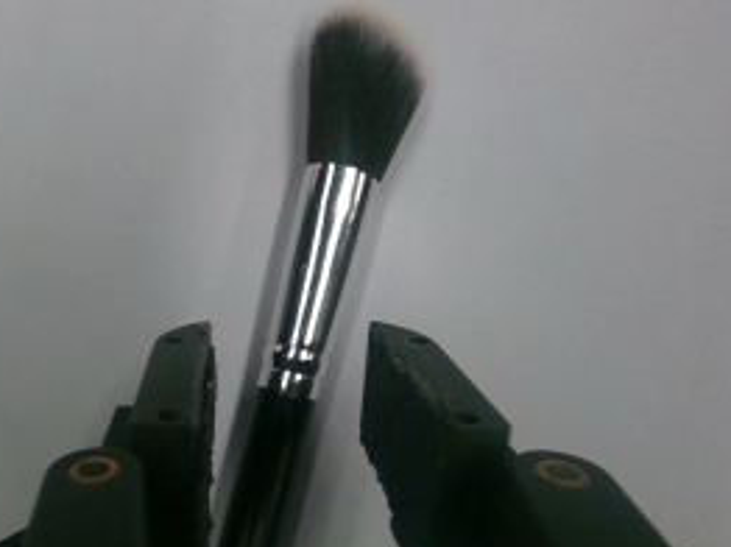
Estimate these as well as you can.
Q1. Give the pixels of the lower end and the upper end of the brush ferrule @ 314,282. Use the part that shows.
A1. 287,395 and 341,164

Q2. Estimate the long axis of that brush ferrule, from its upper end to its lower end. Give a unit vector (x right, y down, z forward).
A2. x=-0.20, y=0.95, z=-0.24

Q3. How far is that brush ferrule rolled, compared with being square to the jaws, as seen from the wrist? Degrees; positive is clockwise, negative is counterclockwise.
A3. 15

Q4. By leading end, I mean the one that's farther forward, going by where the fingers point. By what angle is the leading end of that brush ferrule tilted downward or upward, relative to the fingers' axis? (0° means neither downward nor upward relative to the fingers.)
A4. 67° up

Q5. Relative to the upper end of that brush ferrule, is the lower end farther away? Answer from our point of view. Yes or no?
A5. no

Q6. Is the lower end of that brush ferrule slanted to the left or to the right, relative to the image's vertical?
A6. left

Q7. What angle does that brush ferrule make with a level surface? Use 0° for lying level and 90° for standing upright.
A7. 1°

